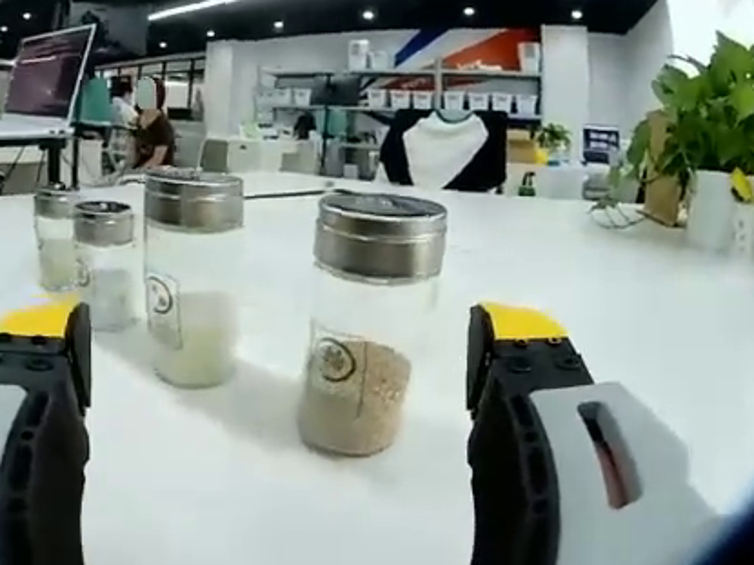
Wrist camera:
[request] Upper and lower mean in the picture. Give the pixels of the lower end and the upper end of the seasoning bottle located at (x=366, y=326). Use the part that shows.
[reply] (x=339, y=453) and (x=383, y=195)
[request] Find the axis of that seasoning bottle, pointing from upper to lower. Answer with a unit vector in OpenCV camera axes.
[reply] x=-0.12, y=0.93, z=0.36
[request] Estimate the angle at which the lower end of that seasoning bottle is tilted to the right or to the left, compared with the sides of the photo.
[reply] To the left by 10°.
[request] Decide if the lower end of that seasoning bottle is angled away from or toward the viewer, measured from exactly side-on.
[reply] Away from the viewer.
